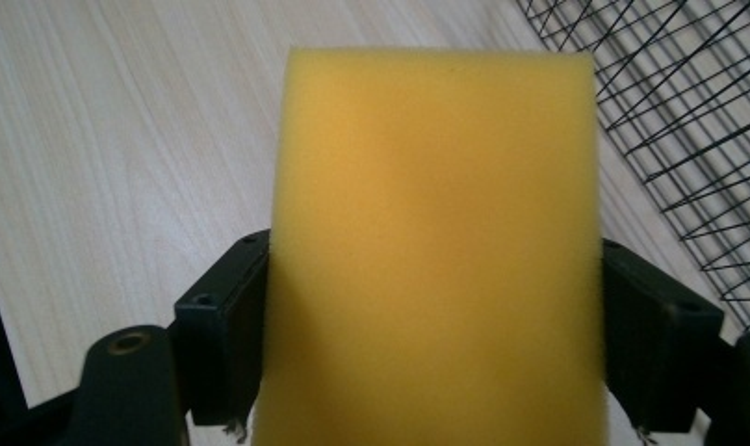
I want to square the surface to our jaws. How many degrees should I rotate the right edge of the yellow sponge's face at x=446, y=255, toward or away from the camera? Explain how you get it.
Normal (right, down, forward): (-0.02, -0.11, -0.99)
Line between the fingertips: (1.00, 0.01, -0.01)
Result: Turn it 1° away from the camera.
